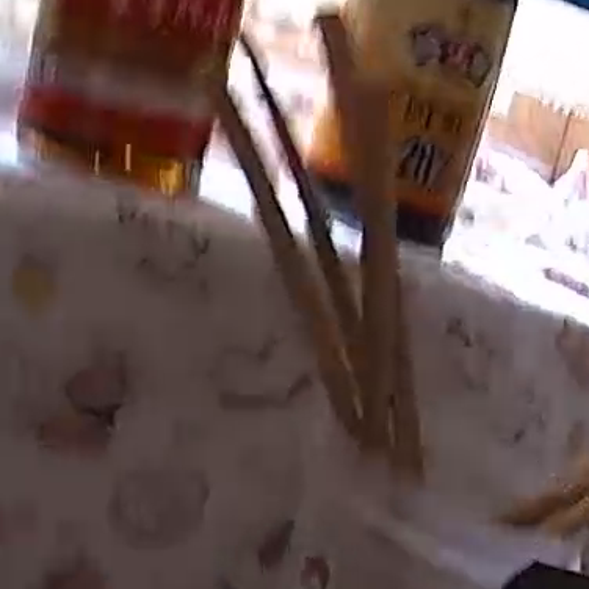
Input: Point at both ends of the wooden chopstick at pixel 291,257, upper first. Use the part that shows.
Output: 211,84 and 359,436
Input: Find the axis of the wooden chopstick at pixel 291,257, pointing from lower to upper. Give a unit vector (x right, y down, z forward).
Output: (-0.32, -0.82, -0.48)
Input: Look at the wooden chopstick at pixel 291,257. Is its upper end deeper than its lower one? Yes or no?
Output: no
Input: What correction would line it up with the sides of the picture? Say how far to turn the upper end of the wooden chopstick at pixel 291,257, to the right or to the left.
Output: turn it to the right by 23°
